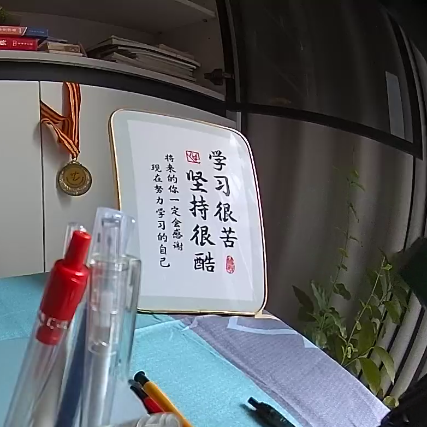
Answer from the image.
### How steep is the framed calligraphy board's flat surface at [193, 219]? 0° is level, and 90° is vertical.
65 degrees

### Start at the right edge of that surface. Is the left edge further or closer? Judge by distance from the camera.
Closer

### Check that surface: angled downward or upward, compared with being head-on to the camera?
Up

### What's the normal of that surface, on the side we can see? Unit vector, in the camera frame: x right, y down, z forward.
(0.51, -0.24, -0.83)

